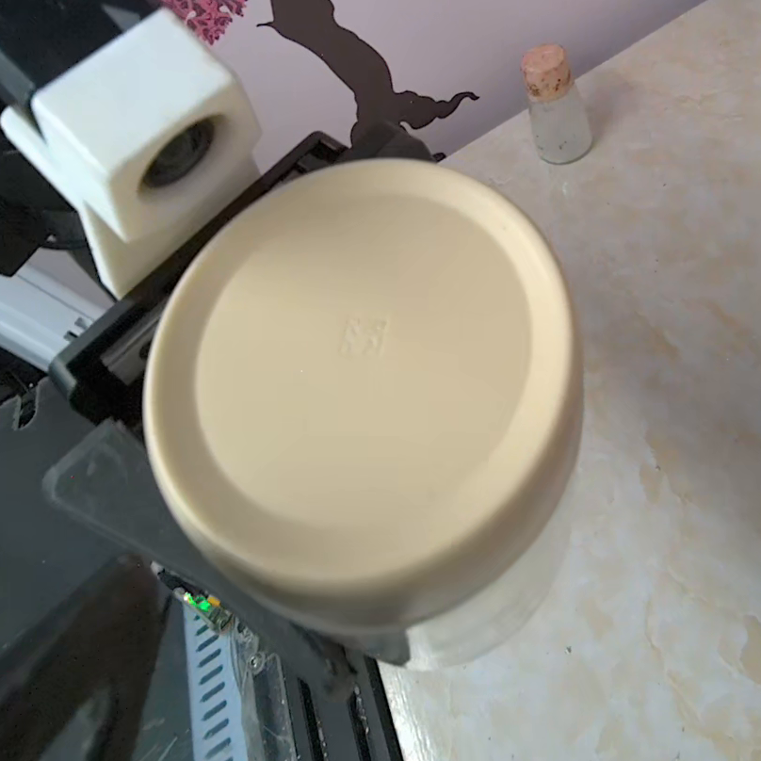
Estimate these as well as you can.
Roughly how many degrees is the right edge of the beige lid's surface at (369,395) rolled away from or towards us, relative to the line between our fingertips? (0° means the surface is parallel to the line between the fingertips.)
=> 5 degrees towards
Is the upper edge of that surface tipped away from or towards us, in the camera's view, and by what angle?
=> 20 degrees away
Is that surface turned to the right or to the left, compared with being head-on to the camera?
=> Left
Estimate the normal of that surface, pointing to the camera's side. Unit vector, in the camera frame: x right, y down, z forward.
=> (-0.21, -0.36, -0.91)
